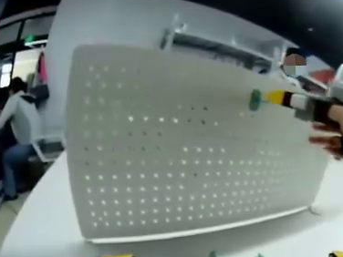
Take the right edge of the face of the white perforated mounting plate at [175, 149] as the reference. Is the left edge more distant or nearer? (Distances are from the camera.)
Nearer
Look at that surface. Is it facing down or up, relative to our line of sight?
Down
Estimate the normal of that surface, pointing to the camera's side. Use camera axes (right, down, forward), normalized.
x=0.22, y=0.20, z=-0.95
